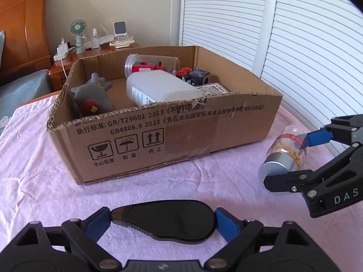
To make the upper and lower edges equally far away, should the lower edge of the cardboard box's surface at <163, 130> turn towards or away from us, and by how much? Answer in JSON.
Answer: {"turn": "towards", "degrees": 38}
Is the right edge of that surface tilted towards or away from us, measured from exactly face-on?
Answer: away
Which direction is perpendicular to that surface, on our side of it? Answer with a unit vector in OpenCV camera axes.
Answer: x=0.38, y=0.61, z=-0.69
